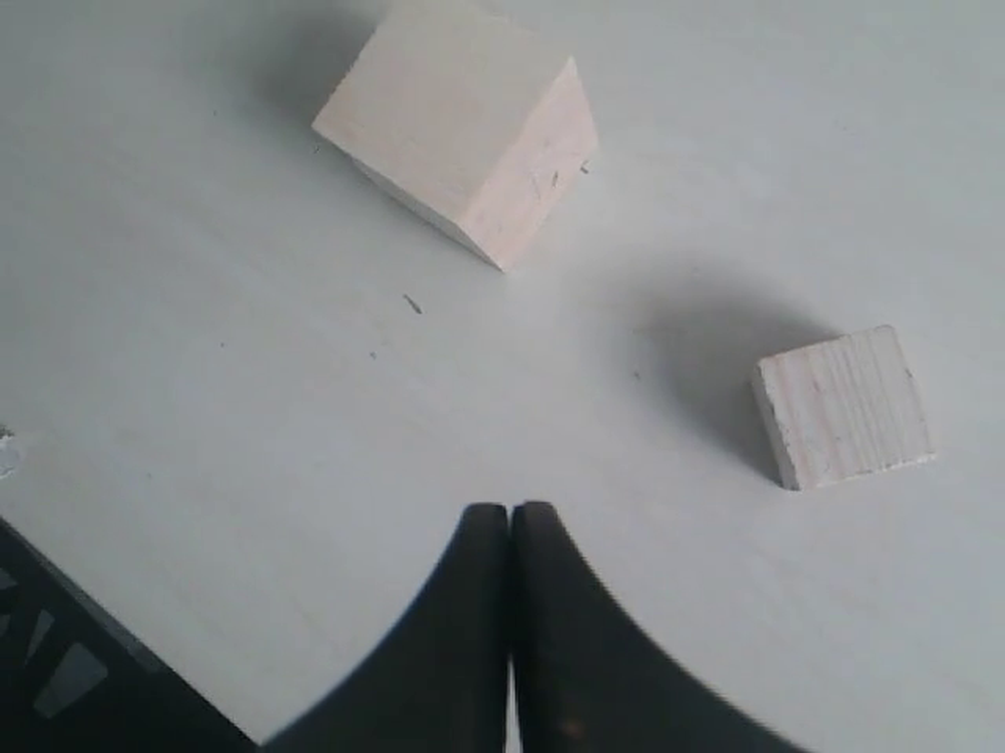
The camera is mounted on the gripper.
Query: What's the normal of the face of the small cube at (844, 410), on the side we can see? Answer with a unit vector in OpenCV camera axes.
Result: (-0.26, -0.14, -0.96)
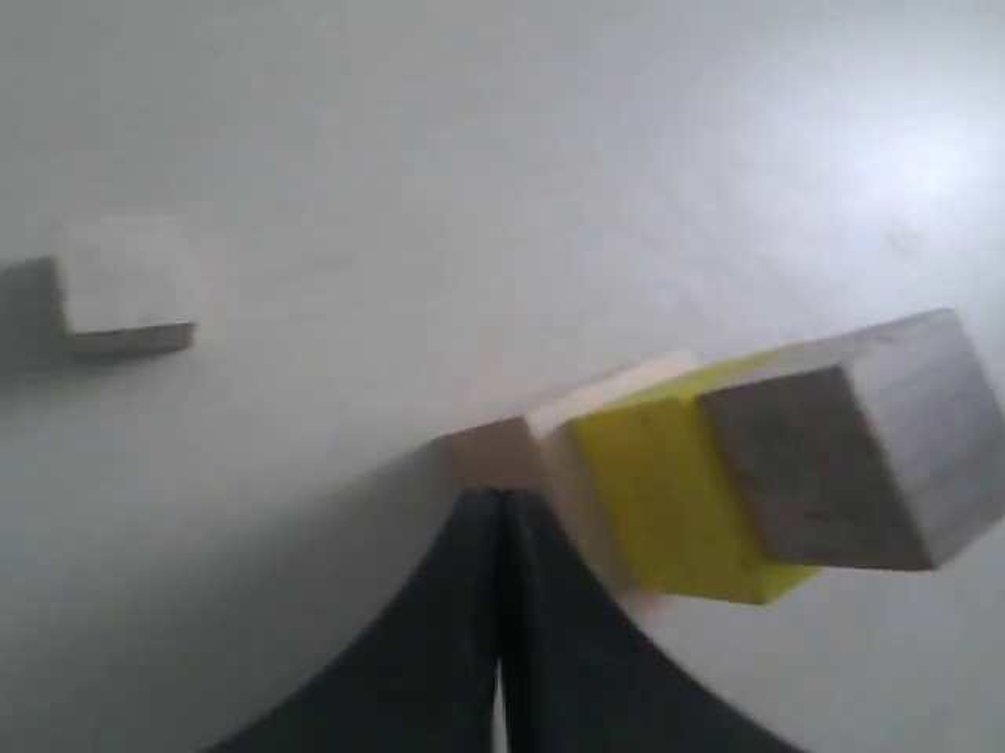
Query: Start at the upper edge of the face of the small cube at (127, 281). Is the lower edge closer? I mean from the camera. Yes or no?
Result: Yes.
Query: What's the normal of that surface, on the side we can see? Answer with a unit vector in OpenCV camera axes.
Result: (0.43, -0.21, -0.88)
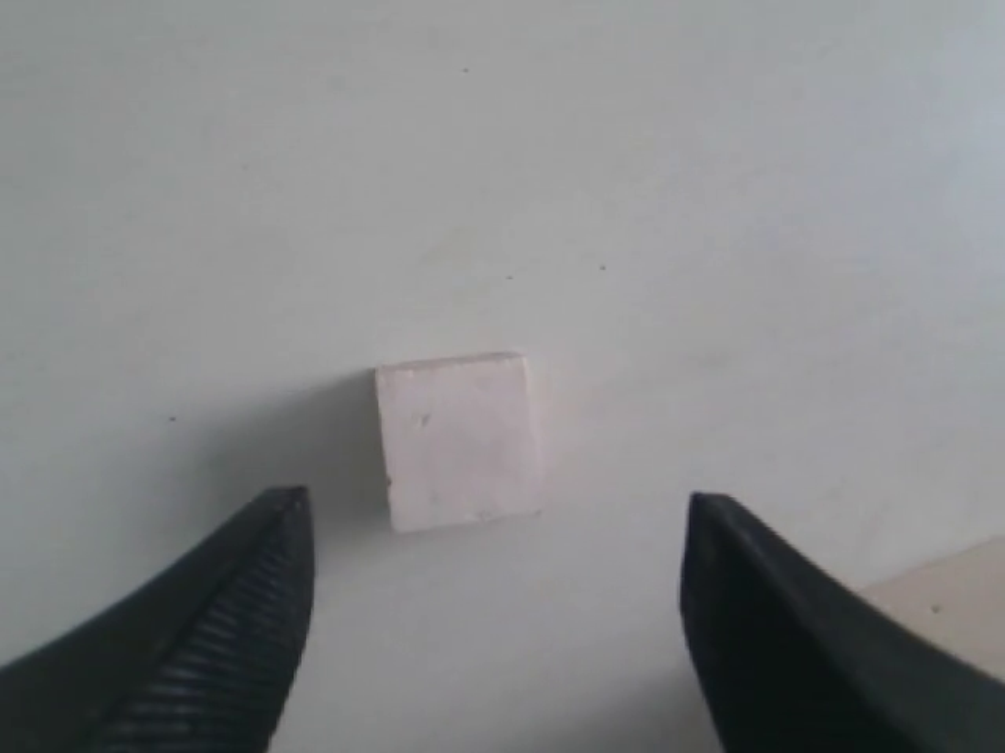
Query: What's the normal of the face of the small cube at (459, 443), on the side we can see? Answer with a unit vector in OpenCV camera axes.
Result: (0.13, 0.03, -0.99)
